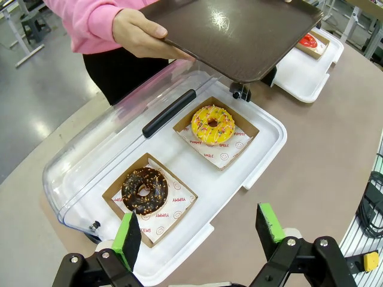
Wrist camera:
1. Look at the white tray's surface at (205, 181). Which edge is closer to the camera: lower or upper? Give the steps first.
Normal (right, down, forward): x=-0.04, y=-0.47, z=-0.88
Result: The lower edge
